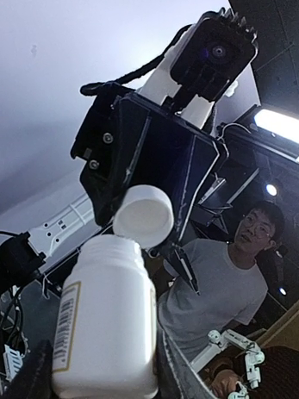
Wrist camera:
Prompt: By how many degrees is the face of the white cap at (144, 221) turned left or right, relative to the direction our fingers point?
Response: 2° left

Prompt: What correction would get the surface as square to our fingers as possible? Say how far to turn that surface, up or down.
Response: turn it 2° up

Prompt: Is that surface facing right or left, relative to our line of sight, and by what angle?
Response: 6° right

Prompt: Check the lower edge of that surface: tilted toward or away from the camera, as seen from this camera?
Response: away from the camera

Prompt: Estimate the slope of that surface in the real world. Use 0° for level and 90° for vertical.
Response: 72°

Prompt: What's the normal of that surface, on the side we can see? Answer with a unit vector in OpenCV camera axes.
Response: (0.11, 0.46, -0.88)

